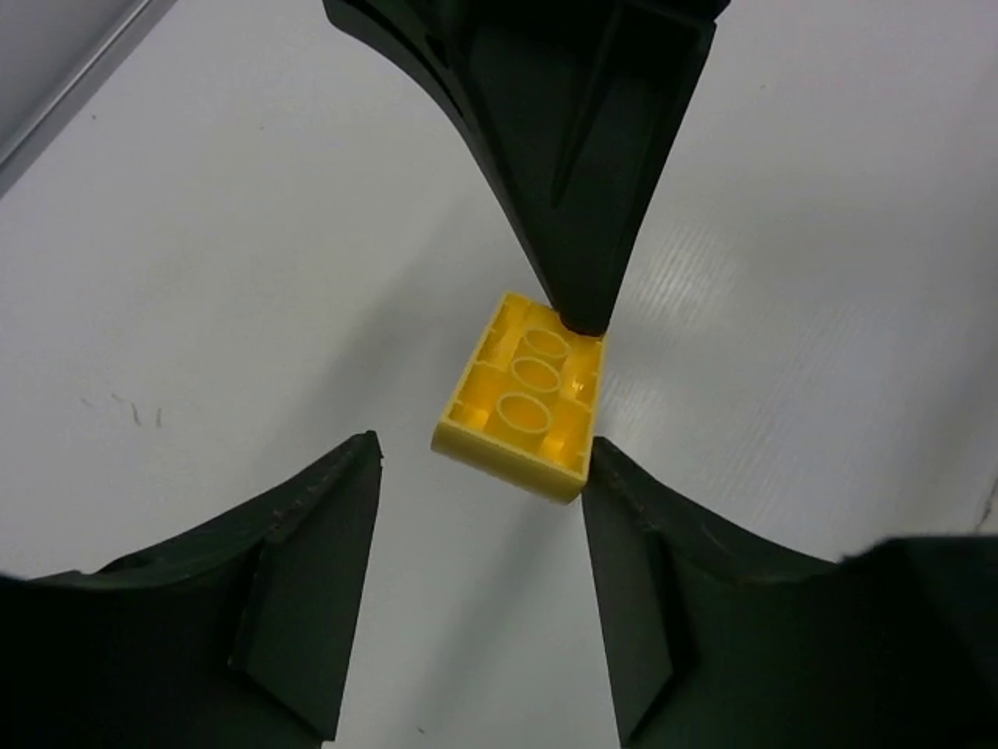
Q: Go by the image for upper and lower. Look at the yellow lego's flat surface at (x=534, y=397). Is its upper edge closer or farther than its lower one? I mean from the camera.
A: farther
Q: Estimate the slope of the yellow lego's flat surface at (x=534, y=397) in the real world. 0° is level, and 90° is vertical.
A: 35°
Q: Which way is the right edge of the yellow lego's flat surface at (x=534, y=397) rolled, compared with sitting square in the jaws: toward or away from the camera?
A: away from the camera
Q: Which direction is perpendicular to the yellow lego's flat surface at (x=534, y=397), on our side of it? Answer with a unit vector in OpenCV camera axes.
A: (0.16, -0.73, -0.66)
